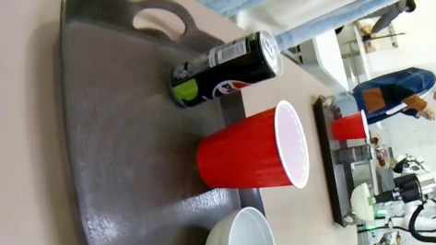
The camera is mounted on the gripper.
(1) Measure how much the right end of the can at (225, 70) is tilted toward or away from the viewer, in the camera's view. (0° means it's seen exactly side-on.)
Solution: toward by 23°
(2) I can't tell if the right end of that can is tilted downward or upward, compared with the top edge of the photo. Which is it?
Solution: up
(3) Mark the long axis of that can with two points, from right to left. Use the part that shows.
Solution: (280, 52) and (170, 91)
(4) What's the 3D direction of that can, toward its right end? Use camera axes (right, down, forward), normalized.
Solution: [0.86, -0.26, -0.44]
